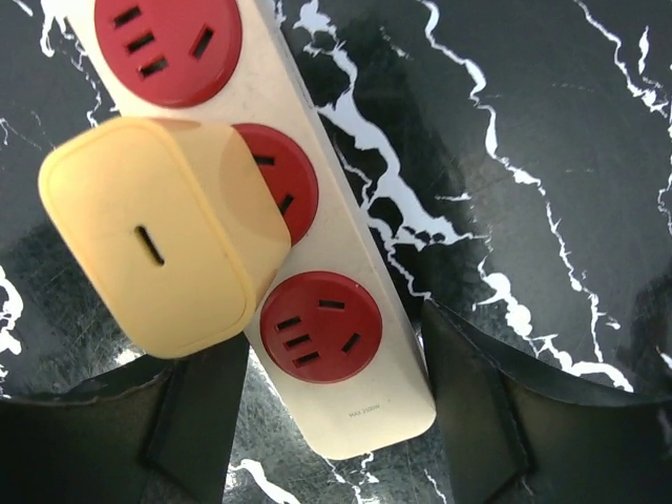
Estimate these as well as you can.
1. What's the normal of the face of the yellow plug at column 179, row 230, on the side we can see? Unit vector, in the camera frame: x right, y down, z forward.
(0.05, 0.29, -0.96)
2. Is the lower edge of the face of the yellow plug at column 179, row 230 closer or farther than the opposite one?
Farther
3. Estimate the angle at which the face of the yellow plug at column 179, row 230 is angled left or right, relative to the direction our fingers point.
Right by 4 degrees
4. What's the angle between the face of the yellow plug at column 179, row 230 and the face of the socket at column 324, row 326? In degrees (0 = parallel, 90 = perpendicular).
5 degrees
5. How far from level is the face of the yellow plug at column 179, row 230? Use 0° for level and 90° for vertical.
6 degrees
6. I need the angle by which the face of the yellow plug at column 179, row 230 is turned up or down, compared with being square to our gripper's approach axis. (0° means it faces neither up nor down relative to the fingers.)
Up by 32 degrees
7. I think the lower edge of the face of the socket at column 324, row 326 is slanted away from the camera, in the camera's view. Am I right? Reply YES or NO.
YES
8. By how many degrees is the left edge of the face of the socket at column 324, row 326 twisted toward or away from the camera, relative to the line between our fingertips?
Away by 2 degrees
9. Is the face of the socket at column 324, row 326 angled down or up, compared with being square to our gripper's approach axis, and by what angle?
Up by 32 degrees
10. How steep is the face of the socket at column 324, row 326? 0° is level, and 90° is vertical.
1 degree
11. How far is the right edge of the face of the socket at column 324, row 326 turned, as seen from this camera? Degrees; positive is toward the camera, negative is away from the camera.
4
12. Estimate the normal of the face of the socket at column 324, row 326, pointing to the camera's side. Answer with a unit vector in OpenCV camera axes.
(-0.04, 0.30, -0.95)
